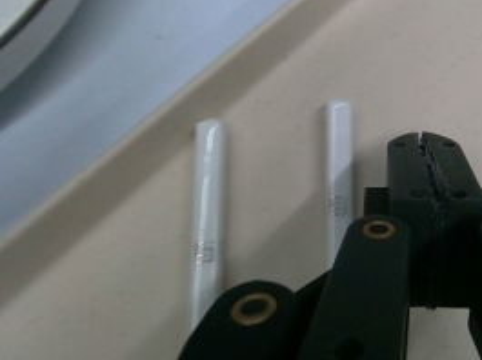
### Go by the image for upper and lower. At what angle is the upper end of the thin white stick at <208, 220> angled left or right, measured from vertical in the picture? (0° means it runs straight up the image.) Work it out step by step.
Ends: upper <212, 120>; lower <204, 328>
Result: right by 2 degrees

